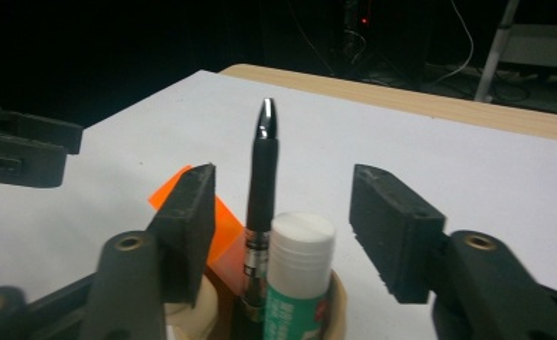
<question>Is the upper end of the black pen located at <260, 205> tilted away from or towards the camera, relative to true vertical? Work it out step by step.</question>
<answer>Ends: upper <270, 98>; lower <250, 321>
Axis, lower to upper (right, down, forward): (0.10, -0.98, -0.19)
Up: (-0.09, -0.78, -0.62)
Result: away</answer>
